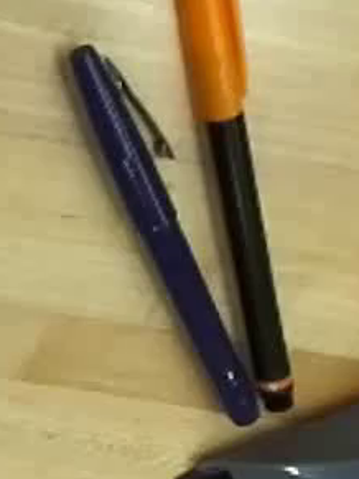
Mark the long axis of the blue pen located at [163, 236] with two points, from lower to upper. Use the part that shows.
[249, 424] and [77, 47]

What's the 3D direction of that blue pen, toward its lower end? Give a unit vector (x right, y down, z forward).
(0.36, 0.80, 0.48)

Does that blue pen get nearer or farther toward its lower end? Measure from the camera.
farther

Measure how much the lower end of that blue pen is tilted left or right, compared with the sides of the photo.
right by 25 deg

